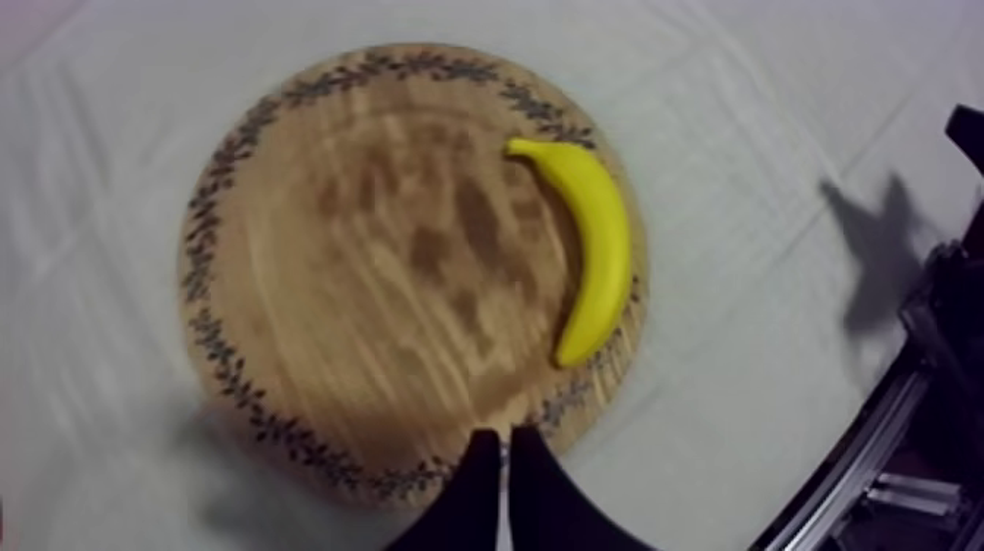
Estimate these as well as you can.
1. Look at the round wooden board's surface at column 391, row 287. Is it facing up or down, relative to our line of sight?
up
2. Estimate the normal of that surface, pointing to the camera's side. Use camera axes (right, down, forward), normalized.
(0.08, -0.19, -0.98)
